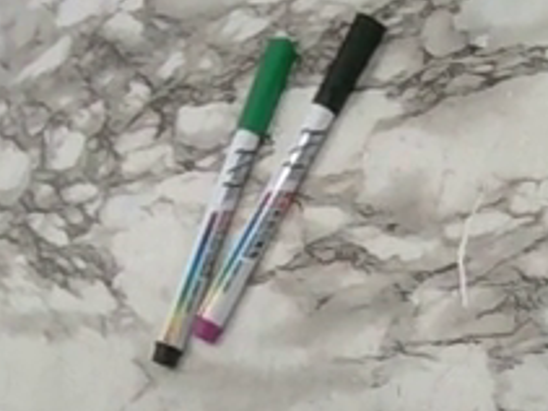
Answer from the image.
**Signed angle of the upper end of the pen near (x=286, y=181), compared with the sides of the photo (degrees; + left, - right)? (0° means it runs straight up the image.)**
-28

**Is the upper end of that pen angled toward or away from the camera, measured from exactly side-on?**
away

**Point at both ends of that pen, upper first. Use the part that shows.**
(x=374, y=19) and (x=201, y=338)

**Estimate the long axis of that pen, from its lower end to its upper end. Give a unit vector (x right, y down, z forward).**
(0.48, -0.87, 0.14)

